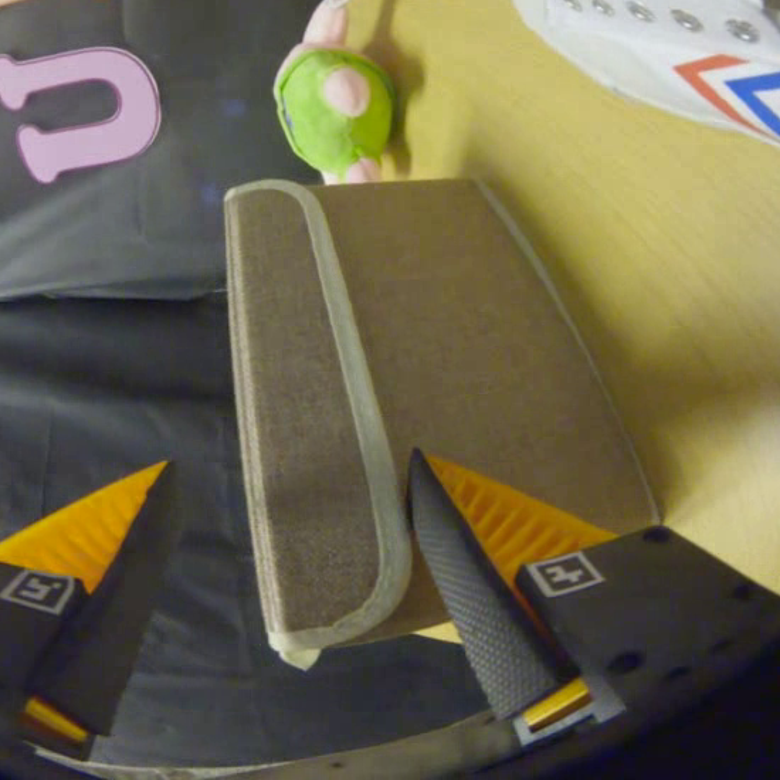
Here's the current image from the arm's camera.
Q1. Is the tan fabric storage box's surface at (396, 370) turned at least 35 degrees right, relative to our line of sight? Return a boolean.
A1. False

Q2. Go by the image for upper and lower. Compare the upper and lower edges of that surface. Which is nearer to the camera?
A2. Lower

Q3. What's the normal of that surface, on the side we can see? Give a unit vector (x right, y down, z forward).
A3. x=0.29, y=-0.43, z=-0.86

